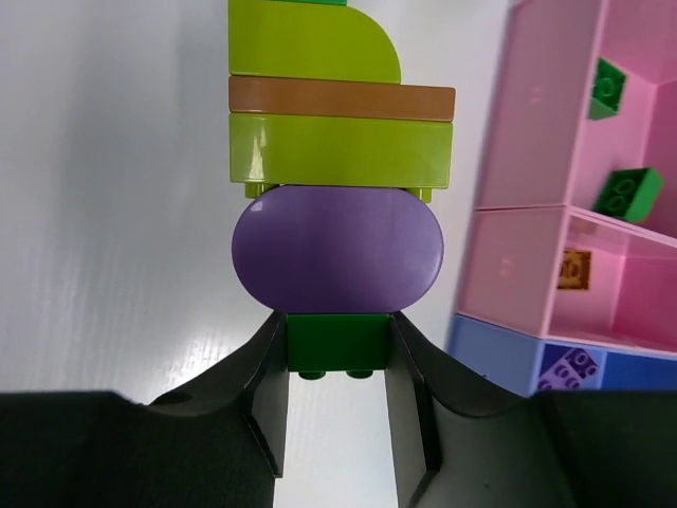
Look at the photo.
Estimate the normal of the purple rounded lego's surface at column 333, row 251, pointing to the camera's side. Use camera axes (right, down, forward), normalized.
[0.05, 0.19, -0.98]

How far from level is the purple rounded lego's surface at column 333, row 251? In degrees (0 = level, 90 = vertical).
20 degrees

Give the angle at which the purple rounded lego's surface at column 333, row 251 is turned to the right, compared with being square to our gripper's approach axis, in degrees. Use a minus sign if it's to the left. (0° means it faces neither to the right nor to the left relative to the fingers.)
4

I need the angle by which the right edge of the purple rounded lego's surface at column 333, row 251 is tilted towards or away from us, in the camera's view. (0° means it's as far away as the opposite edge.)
Away by 2 degrees

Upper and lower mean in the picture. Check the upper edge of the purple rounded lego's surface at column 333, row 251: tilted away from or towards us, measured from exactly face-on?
Towards

